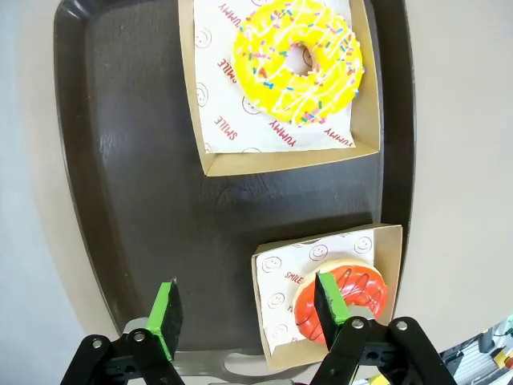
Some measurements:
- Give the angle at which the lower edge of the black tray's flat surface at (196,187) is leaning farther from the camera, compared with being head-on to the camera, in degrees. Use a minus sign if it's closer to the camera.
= 15
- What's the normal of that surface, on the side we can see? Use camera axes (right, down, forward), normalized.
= x=0.07, y=0.27, z=-0.96
